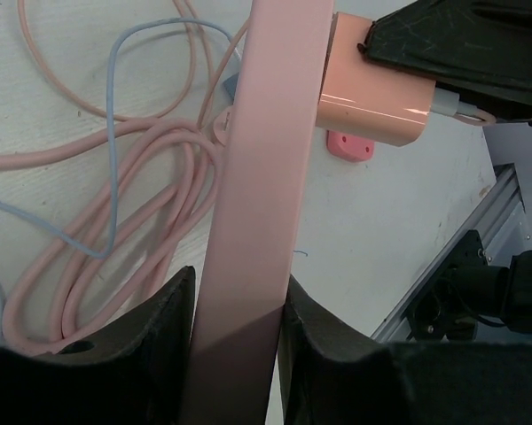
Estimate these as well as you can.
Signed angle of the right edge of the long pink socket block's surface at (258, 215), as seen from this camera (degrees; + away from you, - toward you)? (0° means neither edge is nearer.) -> 5
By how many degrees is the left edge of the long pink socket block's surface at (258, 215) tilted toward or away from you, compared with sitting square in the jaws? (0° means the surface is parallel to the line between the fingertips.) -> 3° toward me
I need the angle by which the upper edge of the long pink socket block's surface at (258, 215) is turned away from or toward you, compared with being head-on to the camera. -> 3° away from me
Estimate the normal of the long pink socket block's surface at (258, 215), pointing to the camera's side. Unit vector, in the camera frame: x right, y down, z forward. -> x=0.10, y=-0.06, z=-0.99
